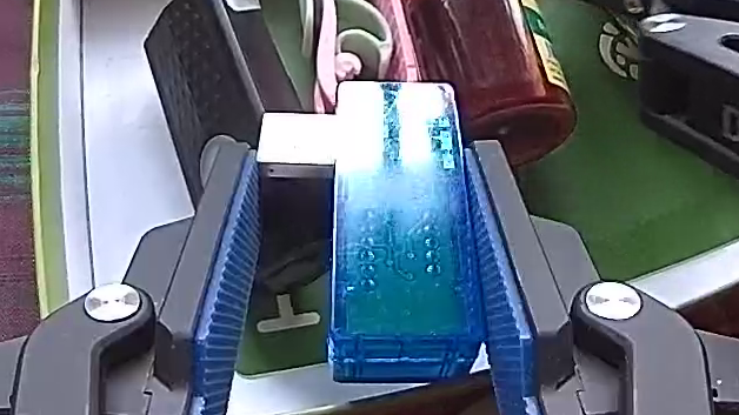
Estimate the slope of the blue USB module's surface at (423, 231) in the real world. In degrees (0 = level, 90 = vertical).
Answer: 9 degrees
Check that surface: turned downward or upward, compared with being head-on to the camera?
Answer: up
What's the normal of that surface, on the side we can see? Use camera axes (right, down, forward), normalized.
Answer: (0.05, -0.51, -0.86)
